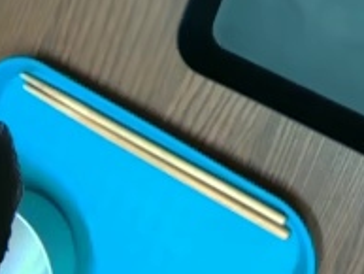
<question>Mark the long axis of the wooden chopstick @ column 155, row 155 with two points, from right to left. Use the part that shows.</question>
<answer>column 291, row 231 and column 19, row 78</answer>
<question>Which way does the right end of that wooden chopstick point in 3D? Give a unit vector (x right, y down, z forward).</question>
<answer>x=0.85, y=0.47, z=-0.26</answer>
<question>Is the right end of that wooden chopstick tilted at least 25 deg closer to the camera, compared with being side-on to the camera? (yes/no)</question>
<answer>no</answer>
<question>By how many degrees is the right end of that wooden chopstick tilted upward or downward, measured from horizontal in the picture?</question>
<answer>29 deg downward</answer>
